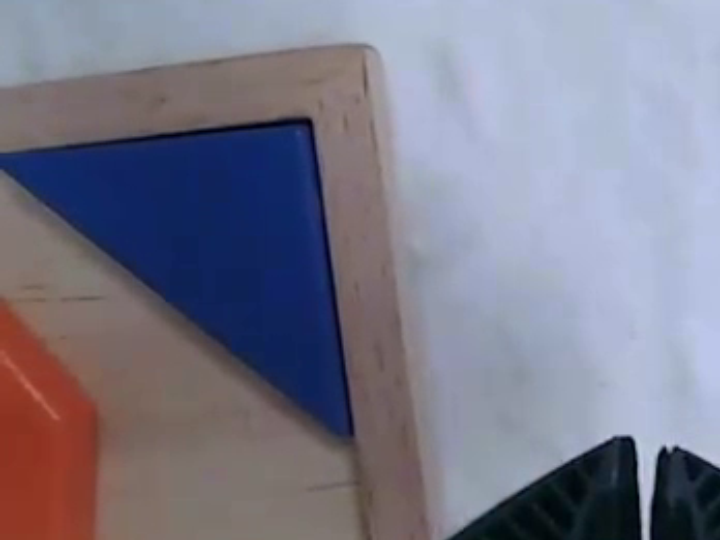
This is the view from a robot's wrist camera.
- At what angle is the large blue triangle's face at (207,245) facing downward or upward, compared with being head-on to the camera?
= 6° down.
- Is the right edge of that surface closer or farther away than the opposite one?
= Closer.
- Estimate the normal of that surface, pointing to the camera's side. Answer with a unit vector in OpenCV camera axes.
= x=-0.40, y=0.11, z=-0.91
